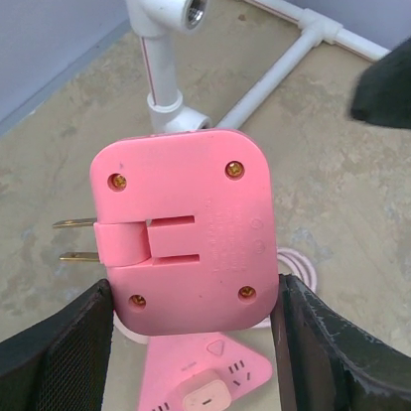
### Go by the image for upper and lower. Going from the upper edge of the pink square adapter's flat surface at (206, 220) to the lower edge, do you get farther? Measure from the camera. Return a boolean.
true

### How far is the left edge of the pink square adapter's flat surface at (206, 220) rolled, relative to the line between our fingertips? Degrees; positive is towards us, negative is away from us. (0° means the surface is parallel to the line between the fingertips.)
-2

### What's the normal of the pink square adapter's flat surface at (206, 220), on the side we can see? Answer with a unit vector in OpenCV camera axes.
x=-0.07, y=0.22, z=-0.97

